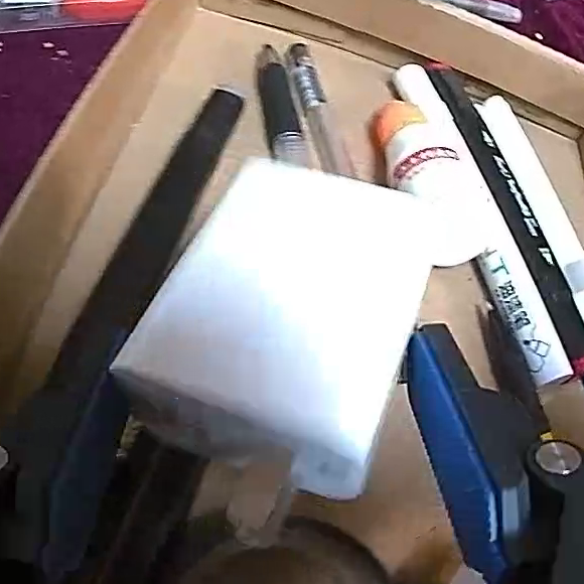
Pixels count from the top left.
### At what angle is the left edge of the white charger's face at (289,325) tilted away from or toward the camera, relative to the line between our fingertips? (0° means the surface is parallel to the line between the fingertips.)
1° toward the camera

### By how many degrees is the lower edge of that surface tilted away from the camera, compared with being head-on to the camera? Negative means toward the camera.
-26

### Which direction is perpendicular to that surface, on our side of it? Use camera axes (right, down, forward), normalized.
[0.05, -0.49, -0.87]

